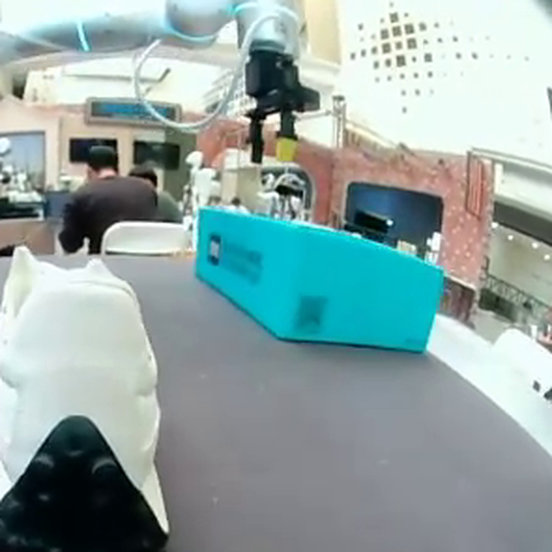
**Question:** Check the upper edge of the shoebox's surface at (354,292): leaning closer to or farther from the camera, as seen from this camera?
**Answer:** Closer to the camera.

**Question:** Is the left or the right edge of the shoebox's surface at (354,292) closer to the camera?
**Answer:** The left edge.

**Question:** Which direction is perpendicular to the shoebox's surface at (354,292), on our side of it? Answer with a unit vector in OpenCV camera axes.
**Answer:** (0.47, 0.21, -0.86)

